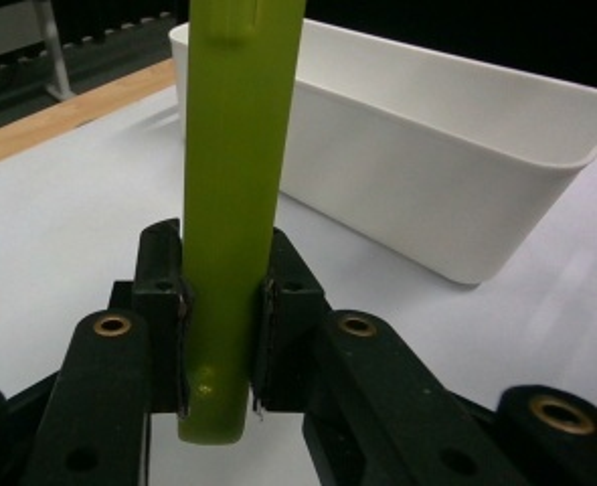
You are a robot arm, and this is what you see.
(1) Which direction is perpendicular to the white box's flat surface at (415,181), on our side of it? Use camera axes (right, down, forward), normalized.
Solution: [-0.58, 0.54, -0.61]
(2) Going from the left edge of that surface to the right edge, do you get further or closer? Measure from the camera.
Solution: Closer.
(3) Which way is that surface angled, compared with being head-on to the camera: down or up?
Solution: Down.
